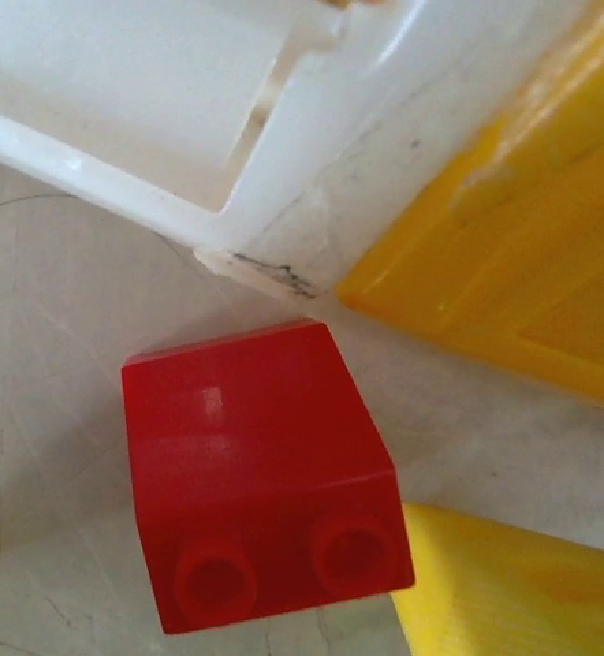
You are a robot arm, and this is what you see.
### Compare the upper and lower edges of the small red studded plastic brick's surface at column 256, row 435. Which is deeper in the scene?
Upper.

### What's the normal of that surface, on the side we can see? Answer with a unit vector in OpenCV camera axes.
[-0.02, -0.75, -0.66]

